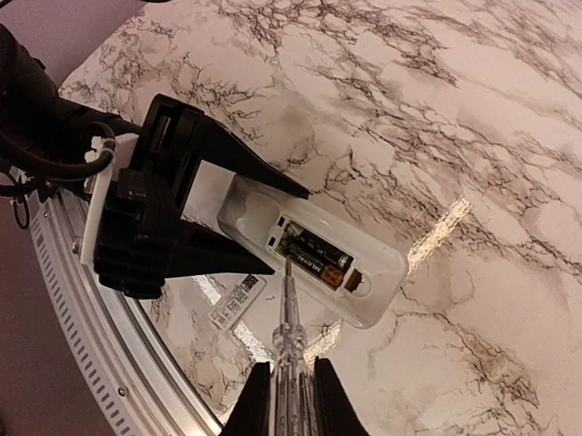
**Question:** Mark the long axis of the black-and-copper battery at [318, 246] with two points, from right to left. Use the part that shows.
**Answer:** [350, 266] and [287, 227]

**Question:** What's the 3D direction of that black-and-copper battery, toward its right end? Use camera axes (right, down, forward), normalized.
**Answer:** x=0.75, y=0.45, z=-0.49

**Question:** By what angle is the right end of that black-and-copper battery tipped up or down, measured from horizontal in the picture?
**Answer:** 32° down

